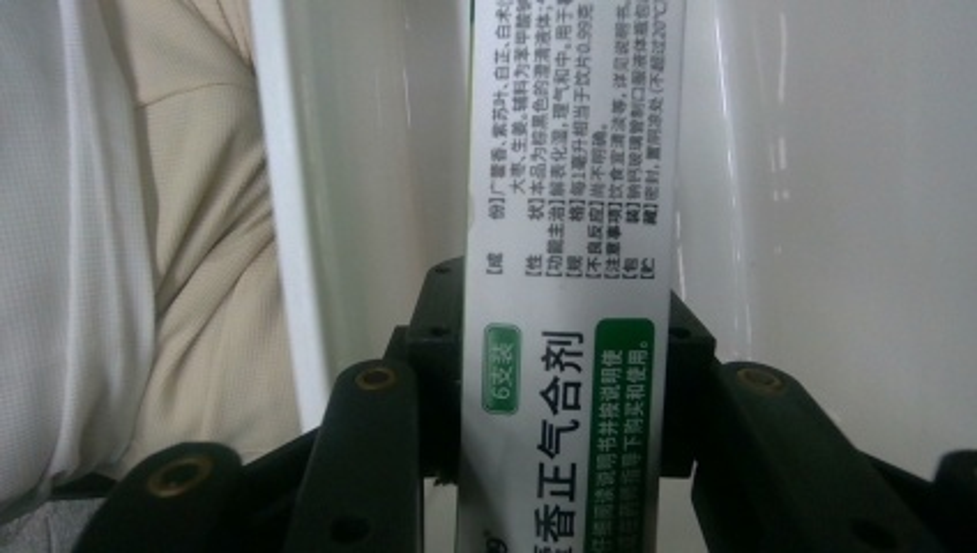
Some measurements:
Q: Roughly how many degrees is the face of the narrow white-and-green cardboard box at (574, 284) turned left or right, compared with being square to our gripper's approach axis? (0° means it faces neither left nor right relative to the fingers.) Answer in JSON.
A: {"direction": "left", "degrees": 3}
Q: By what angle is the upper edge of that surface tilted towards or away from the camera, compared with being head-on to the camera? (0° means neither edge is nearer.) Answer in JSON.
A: {"direction": "towards", "degrees": 5}
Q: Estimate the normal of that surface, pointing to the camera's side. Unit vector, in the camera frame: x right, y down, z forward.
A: [-0.04, 0.07, -1.00]
